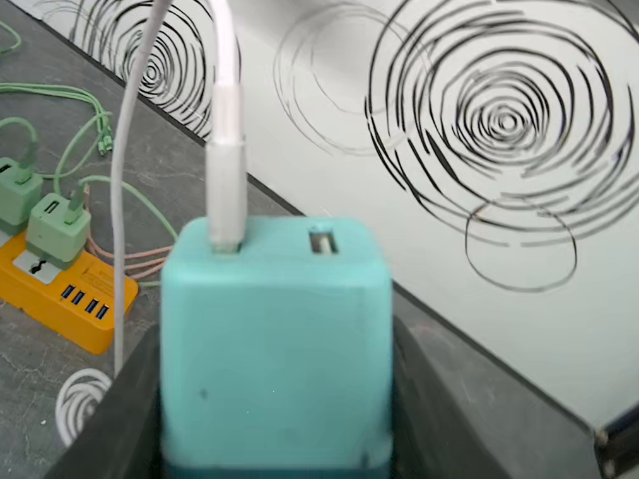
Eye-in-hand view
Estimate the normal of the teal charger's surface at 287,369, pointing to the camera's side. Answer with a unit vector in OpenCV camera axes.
[0.09, 0.29, -0.95]
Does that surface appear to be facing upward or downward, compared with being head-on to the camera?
Down.
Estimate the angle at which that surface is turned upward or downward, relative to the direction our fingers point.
Up by 27°.
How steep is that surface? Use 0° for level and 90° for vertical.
65°.
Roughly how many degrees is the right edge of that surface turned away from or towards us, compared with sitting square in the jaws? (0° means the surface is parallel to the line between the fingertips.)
Towards by 2°.
